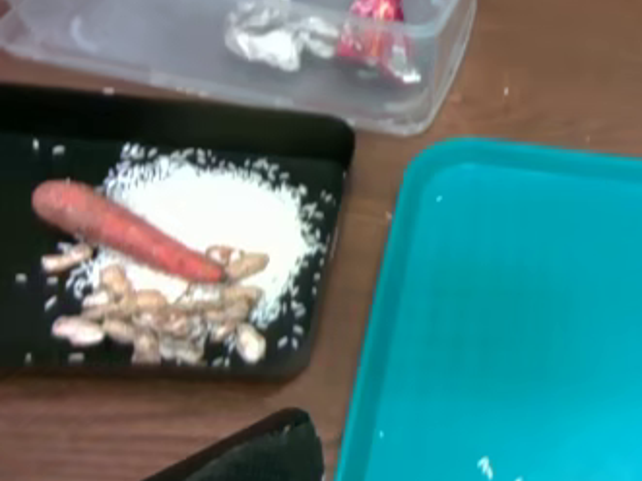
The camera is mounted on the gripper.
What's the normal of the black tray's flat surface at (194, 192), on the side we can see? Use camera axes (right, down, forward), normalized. [-0.16, -0.55, -0.82]
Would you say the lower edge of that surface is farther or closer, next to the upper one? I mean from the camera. closer
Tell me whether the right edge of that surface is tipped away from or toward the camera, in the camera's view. toward the camera
